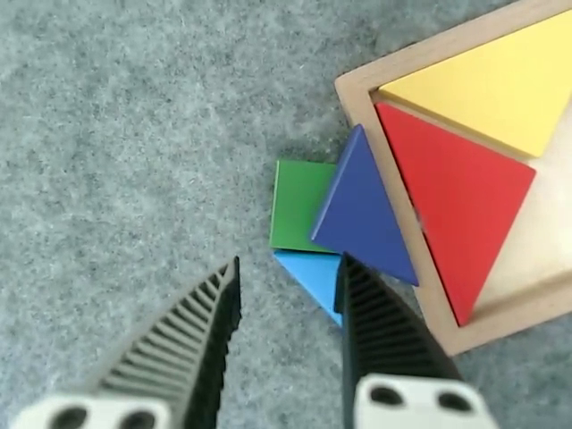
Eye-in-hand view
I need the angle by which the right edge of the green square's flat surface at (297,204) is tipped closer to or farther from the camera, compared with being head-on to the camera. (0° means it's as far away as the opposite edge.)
farther from the camera by 7 degrees

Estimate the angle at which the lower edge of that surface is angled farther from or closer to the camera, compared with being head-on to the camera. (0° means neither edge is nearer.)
closer to the camera by 6 degrees

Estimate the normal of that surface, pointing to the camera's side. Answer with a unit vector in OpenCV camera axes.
[0.09, -0.07, -0.99]

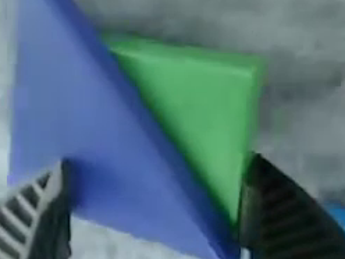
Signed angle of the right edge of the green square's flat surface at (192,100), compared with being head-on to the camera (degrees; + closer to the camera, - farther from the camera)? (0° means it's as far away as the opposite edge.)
19

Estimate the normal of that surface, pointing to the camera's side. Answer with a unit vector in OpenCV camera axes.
[-0.33, 0.35, -0.87]

